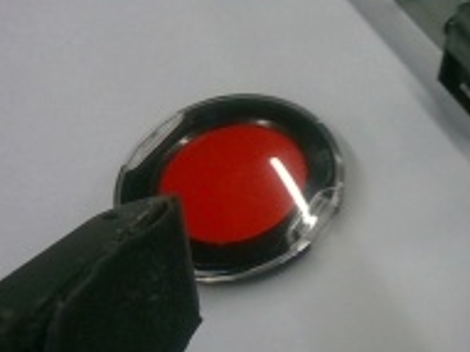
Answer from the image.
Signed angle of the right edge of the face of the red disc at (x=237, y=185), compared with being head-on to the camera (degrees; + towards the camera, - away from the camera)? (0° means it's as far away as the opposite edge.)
17
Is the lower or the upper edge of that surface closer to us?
Lower
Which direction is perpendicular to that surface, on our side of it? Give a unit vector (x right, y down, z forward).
[-0.24, -0.57, -0.78]
